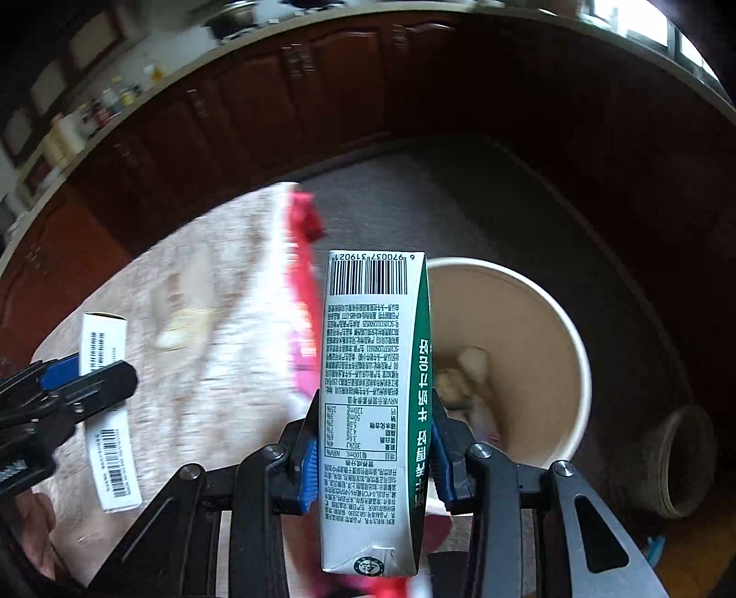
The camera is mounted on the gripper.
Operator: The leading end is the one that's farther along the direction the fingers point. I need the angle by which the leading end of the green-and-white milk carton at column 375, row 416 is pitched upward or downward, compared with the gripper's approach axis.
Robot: 63° up
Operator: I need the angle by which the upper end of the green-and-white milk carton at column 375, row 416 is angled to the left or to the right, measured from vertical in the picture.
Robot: 1° left
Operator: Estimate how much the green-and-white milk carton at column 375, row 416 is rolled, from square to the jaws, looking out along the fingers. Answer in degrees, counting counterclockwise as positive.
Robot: 1
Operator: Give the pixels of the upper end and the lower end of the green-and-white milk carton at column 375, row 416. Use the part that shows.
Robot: column 373, row 249 and column 376, row 579
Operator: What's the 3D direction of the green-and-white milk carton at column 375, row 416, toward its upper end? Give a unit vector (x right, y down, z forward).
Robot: (-0.01, -0.95, 0.30)
